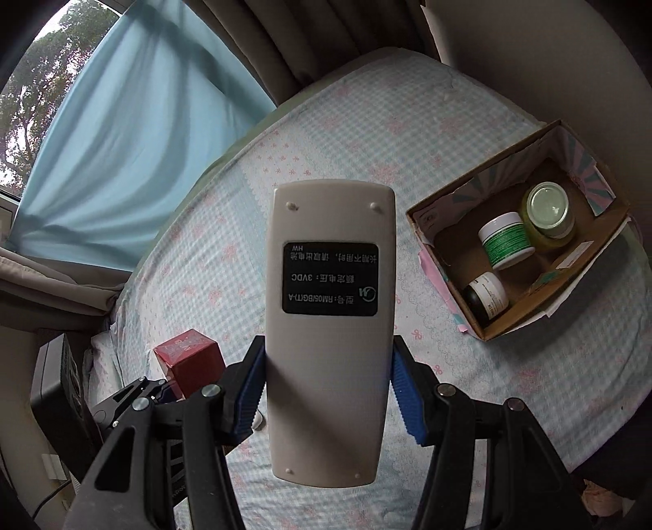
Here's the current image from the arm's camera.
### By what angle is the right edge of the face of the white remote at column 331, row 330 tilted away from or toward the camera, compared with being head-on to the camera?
2° toward the camera

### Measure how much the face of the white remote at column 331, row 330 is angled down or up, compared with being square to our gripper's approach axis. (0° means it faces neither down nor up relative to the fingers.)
15° up

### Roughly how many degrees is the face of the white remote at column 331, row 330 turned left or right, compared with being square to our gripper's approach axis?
3° left

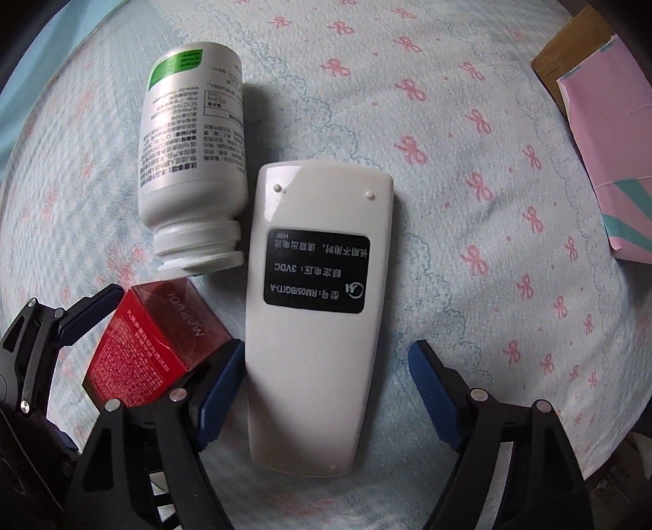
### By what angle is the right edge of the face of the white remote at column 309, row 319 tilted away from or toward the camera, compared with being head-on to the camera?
6° toward the camera

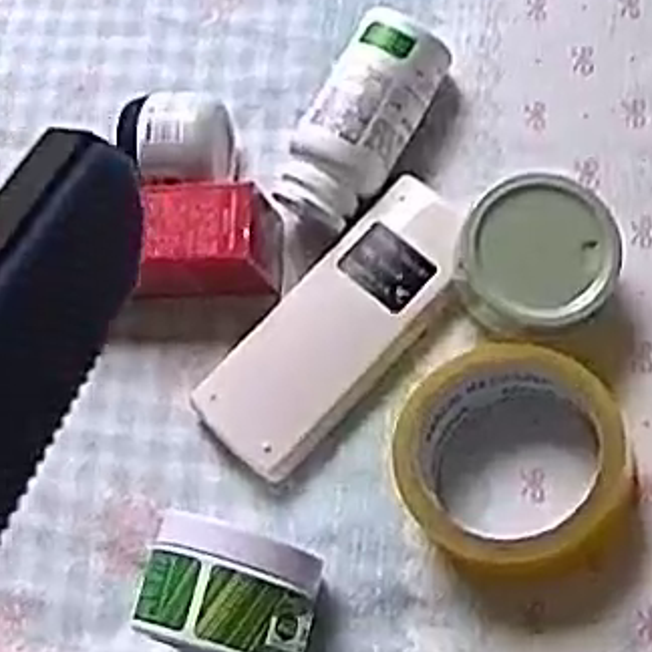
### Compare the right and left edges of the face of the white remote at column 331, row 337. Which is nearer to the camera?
The right edge

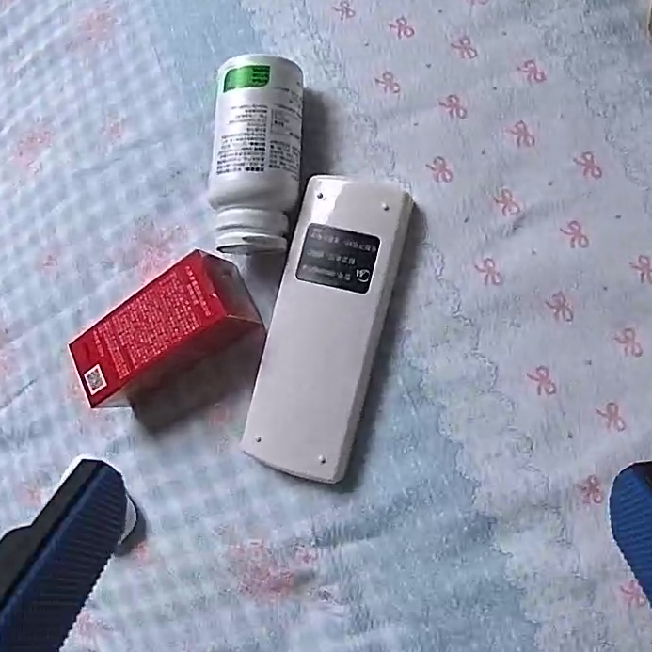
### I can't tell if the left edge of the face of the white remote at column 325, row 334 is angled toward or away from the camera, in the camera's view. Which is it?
Away from the camera

